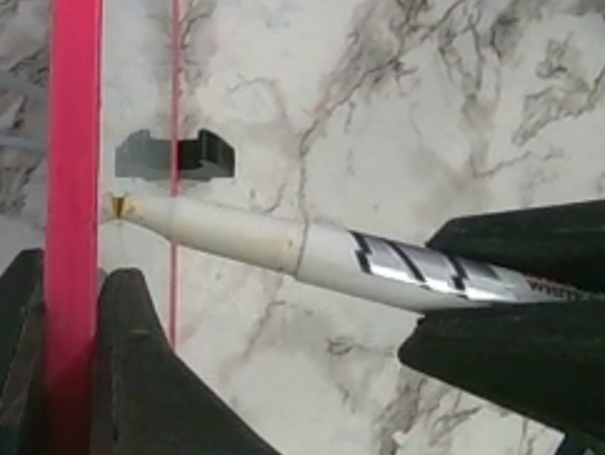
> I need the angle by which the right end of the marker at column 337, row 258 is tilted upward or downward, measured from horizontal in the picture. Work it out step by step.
Ends: right column 590, row 314; left column 109, row 207
Result: 12° down
